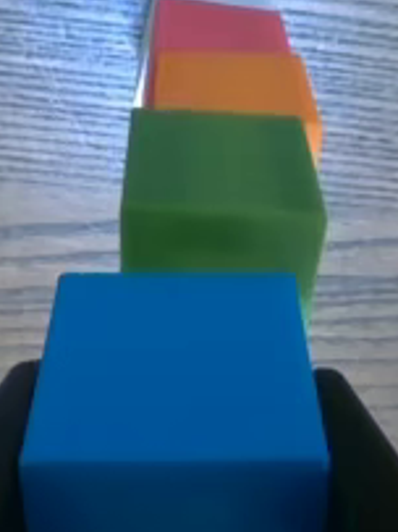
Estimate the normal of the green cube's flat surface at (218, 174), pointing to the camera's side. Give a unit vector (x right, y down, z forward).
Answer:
(0.05, -0.77, -0.64)
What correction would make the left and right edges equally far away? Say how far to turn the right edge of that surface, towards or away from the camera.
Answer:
turn it 6° towards the camera
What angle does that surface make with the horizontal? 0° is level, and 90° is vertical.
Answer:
87°
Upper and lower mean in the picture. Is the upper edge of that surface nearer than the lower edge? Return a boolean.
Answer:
false
